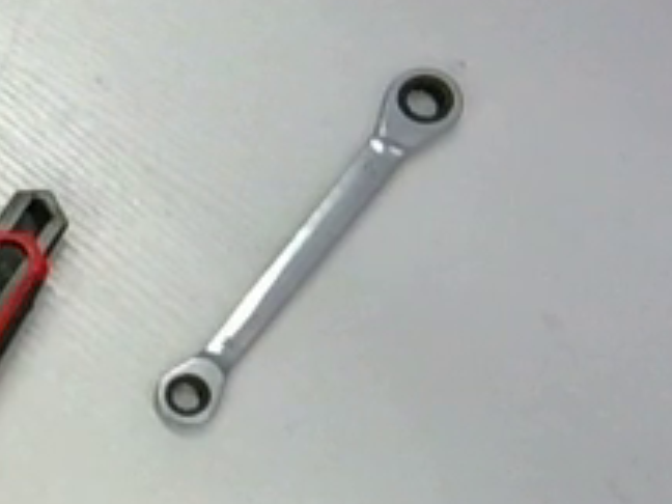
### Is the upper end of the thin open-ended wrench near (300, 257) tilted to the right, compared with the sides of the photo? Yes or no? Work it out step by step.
Ends: upper (446, 76); lower (166, 422)
Result: Yes.

